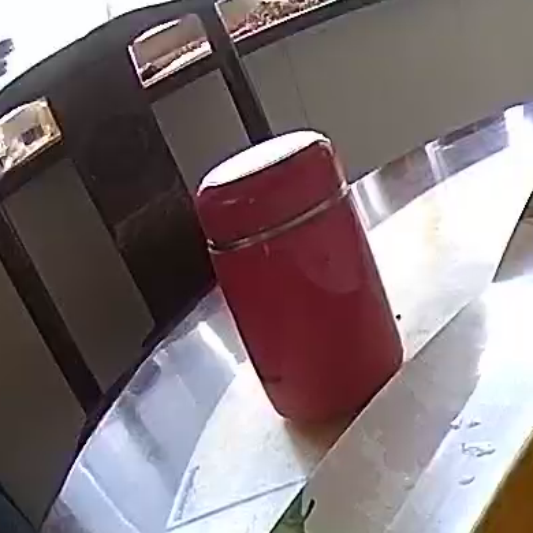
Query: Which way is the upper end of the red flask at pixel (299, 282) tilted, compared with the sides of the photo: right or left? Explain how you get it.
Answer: Ends: upper (254, 145); lower (351, 421)
Result: left
